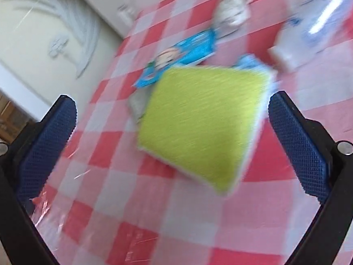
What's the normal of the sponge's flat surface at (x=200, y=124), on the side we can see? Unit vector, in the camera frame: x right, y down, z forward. [-0.59, -0.20, -0.79]
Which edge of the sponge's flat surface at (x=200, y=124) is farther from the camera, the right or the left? the left edge
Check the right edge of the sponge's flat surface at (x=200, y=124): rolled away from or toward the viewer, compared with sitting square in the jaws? toward the viewer
